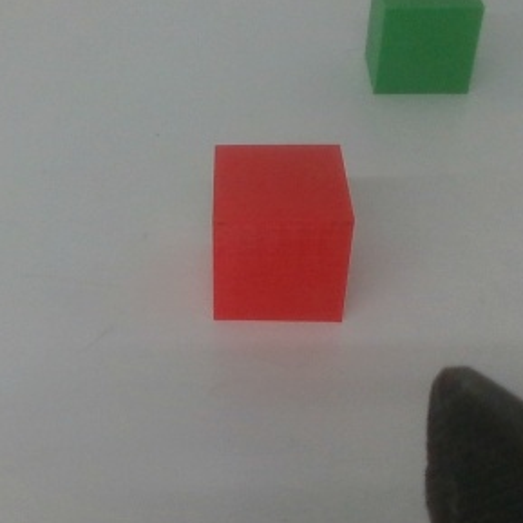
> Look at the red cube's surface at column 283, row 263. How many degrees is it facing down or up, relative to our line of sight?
down by 40 deg
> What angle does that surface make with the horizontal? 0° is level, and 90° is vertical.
89 deg
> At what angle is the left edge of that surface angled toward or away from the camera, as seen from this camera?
toward the camera by 3 deg
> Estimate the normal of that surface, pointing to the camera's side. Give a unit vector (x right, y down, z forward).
(0.02, 0.64, -0.77)
